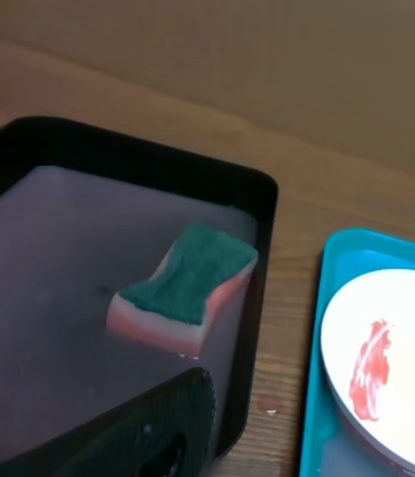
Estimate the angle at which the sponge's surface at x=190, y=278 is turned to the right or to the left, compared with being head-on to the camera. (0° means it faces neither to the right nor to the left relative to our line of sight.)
To the right by 7°.

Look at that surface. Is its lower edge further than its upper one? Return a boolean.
False

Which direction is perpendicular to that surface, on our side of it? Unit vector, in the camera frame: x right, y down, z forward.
(0.13, -0.77, -0.63)

